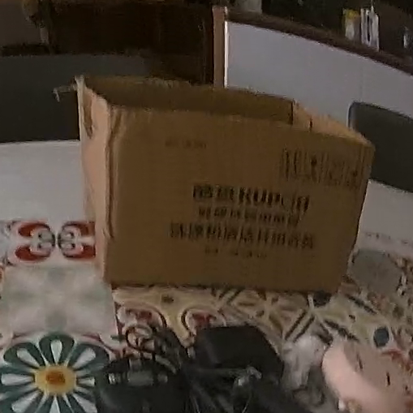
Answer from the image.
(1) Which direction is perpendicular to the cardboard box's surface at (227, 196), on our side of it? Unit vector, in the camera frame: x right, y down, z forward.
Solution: [0.30, 0.41, -0.86]
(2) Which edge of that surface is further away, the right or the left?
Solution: the right edge
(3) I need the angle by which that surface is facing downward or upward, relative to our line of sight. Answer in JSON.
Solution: {"direction": "down", "degrees": 25}
